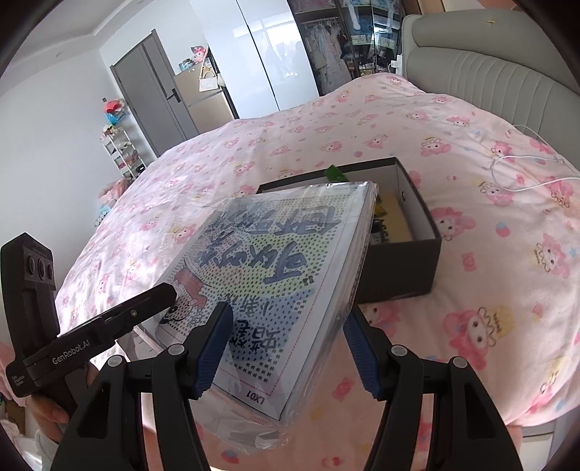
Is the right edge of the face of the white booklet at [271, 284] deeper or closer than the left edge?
closer
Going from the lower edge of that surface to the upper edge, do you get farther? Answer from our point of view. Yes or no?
yes
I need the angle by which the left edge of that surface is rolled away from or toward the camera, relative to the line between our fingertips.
22° away
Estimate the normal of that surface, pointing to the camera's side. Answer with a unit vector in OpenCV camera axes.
[-0.37, -0.65, -0.66]
